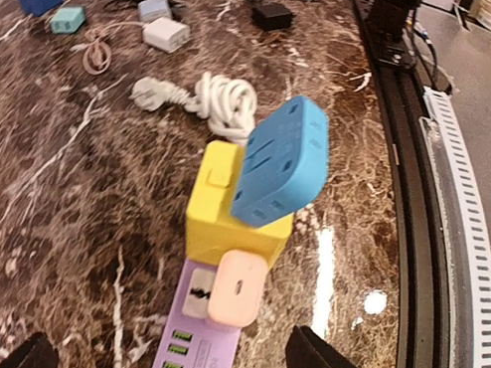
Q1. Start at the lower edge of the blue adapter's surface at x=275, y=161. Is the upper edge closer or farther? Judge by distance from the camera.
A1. farther

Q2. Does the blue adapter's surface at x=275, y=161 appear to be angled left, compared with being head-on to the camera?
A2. yes

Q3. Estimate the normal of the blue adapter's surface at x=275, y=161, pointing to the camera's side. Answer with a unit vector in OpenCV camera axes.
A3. [-0.76, -0.49, -0.43]

